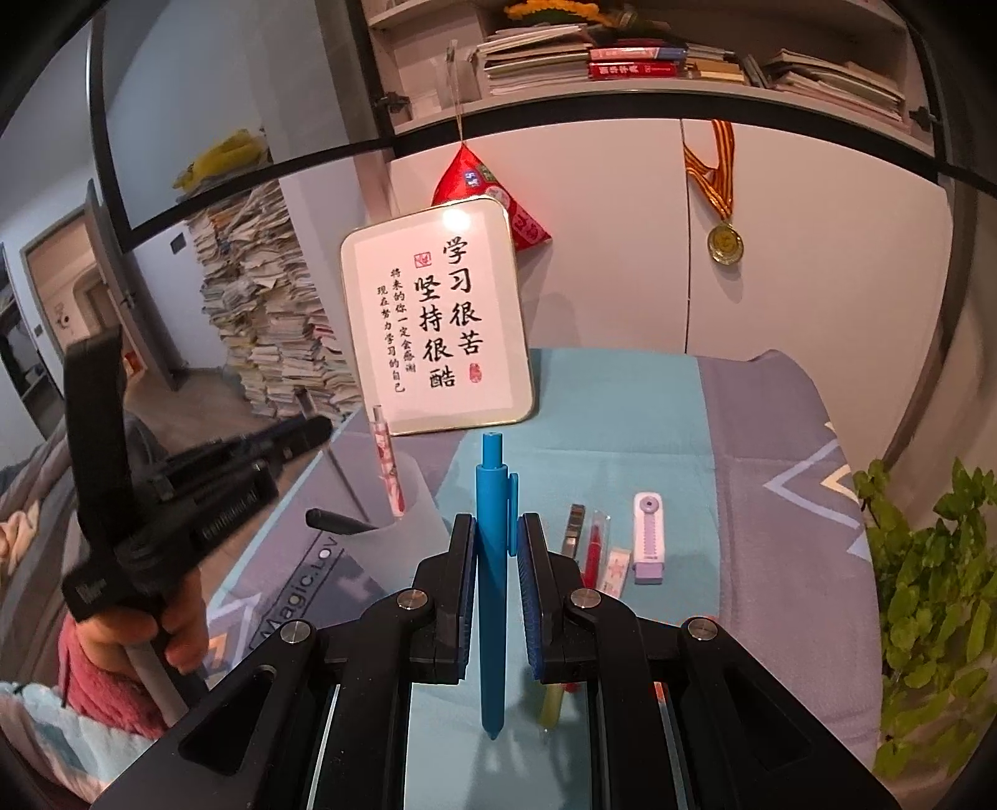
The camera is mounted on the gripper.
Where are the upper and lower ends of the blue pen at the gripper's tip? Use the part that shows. (495,433) and (491,739)
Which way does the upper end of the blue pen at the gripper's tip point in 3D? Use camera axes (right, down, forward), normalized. x=0.01, y=-1.00, z=-0.06
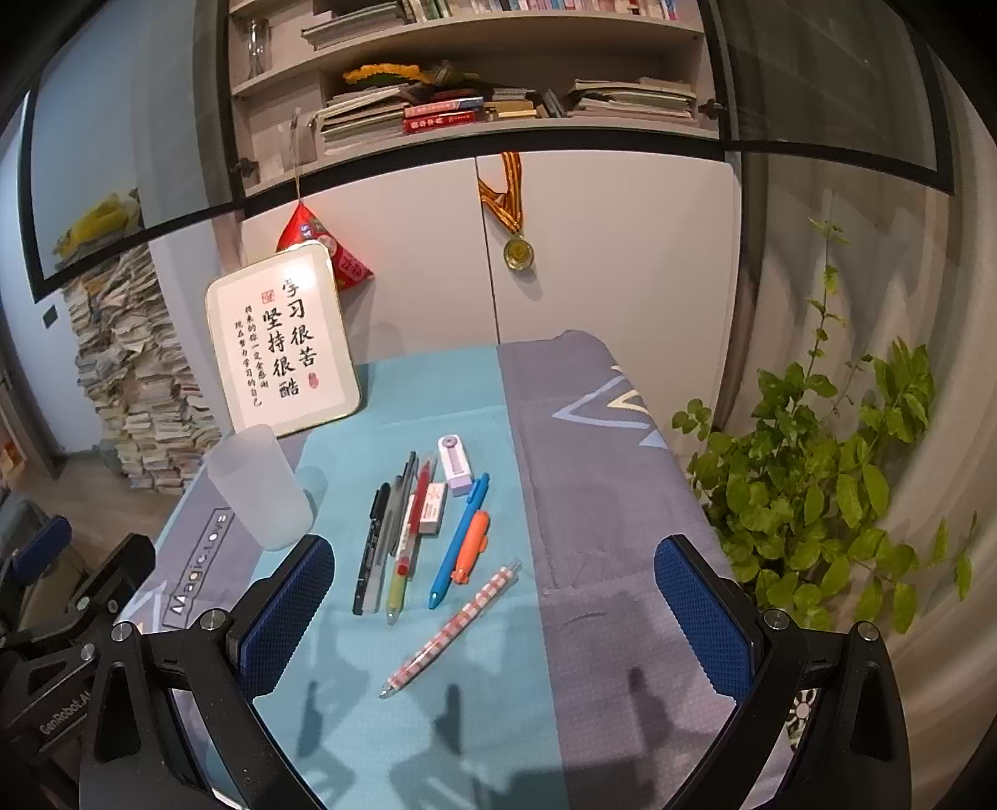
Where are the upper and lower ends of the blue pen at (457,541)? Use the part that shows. (484,473) and (430,610)
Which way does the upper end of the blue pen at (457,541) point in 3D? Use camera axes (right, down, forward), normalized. x=0.24, y=-0.55, z=0.80
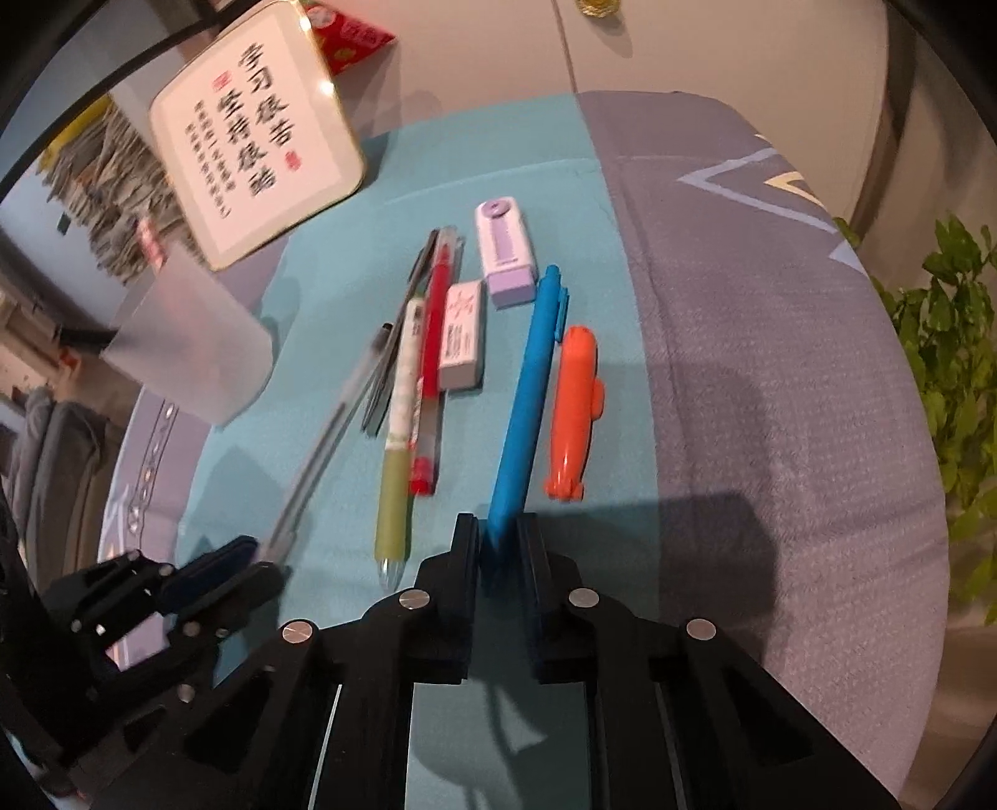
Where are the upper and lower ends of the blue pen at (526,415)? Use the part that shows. (558,265) and (492,565)
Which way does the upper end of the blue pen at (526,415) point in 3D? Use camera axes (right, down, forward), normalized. x=0.23, y=-0.88, z=0.41
